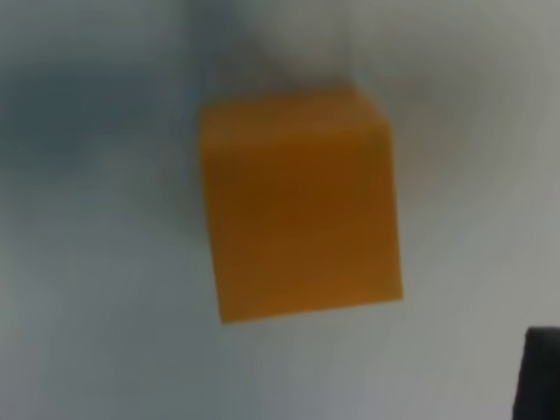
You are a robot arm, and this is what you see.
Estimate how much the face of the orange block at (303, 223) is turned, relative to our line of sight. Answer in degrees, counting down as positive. 21
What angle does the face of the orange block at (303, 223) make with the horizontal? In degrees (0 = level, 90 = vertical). 2 degrees
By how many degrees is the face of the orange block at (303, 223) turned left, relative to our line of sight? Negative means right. -6
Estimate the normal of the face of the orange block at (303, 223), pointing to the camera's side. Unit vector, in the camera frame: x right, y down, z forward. (0.07, 0.34, -0.94)
